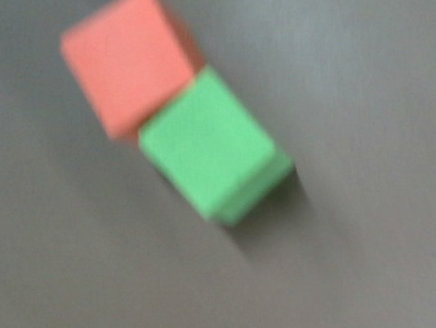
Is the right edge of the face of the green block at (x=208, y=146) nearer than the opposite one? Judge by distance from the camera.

yes

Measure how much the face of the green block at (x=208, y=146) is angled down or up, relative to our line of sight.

10° up

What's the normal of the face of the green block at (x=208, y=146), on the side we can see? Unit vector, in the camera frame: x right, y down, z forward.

(-0.34, -0.13, -0.93)

